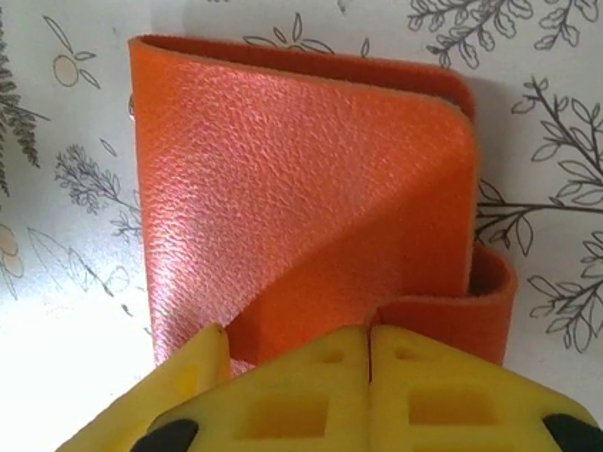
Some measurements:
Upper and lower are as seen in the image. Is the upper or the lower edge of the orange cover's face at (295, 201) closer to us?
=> Upper.
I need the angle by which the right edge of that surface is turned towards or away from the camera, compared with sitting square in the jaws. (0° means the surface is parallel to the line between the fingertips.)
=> 26° towards.
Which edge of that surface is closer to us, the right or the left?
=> Right.
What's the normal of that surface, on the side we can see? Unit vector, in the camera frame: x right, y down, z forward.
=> [-0.52, 0.42, -0.74]
